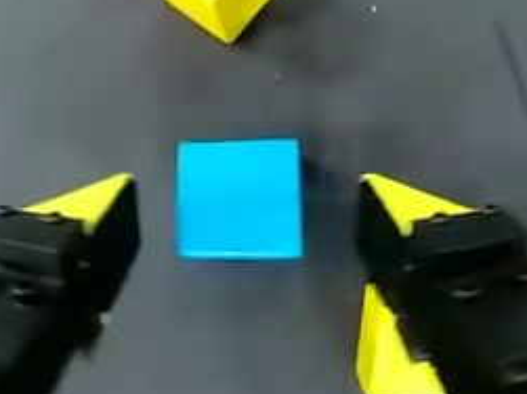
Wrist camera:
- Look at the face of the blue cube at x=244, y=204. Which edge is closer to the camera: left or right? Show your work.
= Normal (right, down, forward): [-0.11, -0.08, -0.99]
Result: The right edge.
